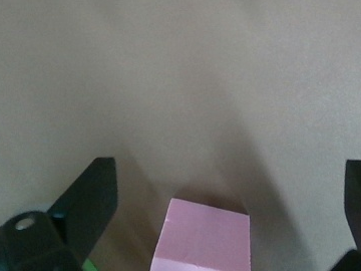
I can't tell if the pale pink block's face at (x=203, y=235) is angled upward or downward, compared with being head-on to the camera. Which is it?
Upward.
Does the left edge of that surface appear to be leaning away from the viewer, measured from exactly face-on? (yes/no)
No.
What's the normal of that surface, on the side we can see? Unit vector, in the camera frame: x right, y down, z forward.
(0.22, -0.85, -0.47)
